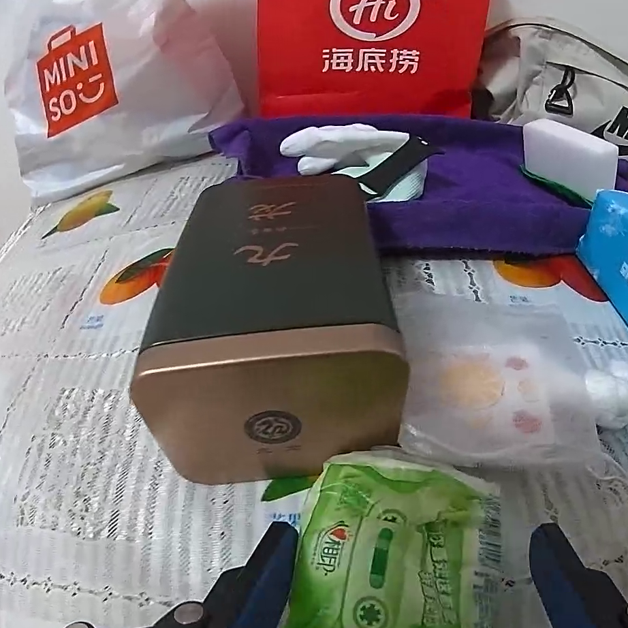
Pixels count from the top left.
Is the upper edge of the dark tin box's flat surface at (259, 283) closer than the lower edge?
no

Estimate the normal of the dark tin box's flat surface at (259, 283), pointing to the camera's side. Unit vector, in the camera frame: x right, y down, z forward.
x=-0.05, y=-0.75, z=-0.66

